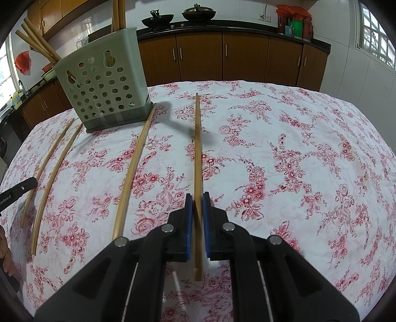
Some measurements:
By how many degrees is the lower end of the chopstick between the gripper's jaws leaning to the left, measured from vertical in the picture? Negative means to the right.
0
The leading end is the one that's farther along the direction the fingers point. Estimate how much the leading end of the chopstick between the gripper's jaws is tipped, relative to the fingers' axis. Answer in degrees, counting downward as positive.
-35
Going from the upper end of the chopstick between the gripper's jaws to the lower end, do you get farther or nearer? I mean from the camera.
nearer
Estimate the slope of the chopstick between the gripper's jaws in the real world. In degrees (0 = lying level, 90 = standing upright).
0 degrees
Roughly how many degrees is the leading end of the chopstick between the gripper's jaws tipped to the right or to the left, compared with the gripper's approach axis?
0 degrees
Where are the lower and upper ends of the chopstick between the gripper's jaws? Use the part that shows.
[198, 281] and [197, 93]
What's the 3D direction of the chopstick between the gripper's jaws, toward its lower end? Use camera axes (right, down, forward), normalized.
(0.00, 0.76, -0.65)
